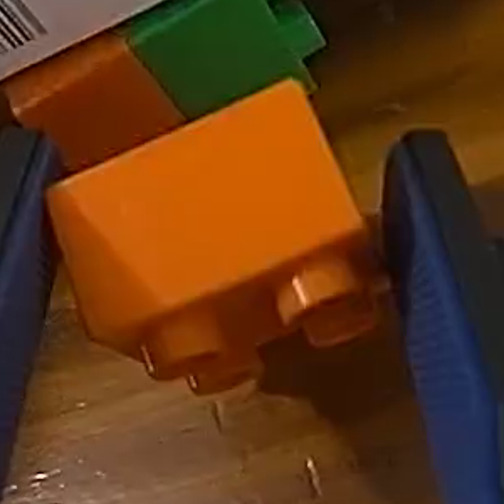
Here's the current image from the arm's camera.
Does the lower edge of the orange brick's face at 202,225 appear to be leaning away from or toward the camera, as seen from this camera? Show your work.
Normal (right, down, forward): [-0.20, -0.24, -0.95]
Result: toward
